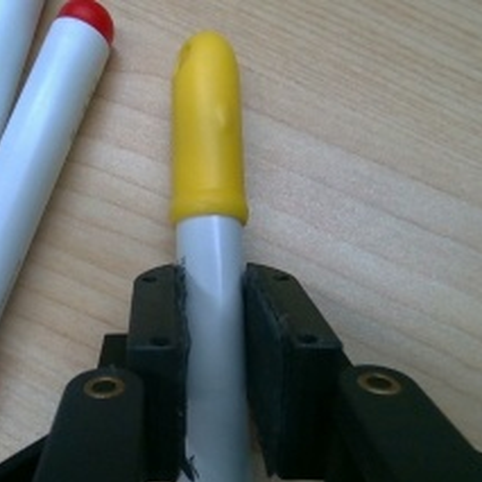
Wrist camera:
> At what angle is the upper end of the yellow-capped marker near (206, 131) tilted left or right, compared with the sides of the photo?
1° left.
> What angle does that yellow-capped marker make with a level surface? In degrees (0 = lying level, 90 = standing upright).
0°.
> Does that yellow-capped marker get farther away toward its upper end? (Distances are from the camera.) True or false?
True.
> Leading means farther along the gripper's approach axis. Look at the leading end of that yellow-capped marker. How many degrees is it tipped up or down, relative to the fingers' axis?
59° up.
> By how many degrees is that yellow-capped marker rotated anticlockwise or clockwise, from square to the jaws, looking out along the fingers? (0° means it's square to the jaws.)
0°.
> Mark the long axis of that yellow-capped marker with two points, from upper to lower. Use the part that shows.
(205, 30) and (207, 223)
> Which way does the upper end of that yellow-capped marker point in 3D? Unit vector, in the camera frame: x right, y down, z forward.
(-0.03, -0.96, 0.29)
